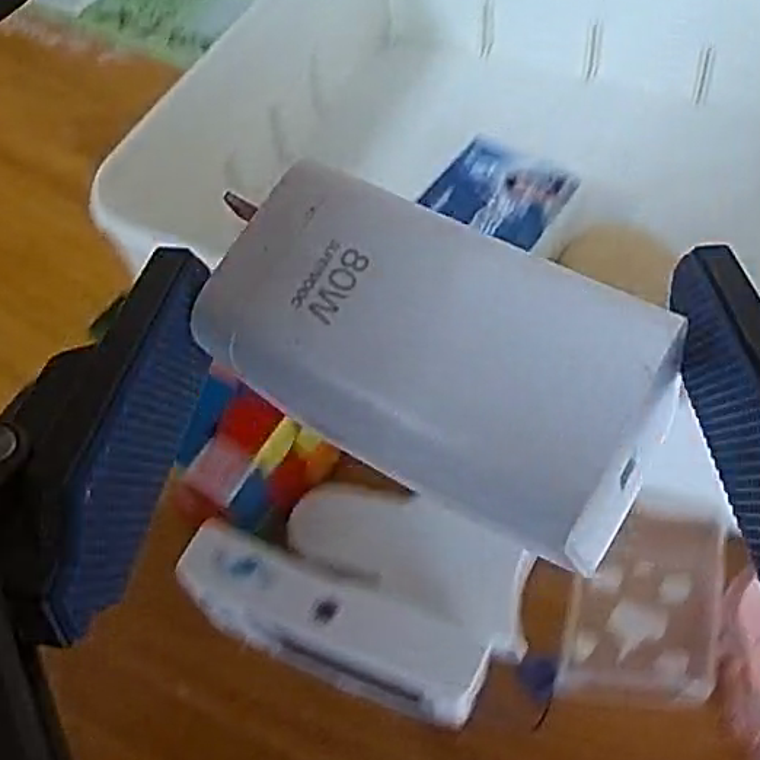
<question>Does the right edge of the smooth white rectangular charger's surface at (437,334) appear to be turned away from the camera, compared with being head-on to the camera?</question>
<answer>no</answer>
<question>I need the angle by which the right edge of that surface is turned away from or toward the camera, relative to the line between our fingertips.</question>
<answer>toward by 11 deg</answer>
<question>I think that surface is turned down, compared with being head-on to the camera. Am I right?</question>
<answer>no</answer>
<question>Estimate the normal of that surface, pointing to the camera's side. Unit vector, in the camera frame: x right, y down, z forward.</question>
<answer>x=-0.25, y=-0.32, z=-0.92</answer>
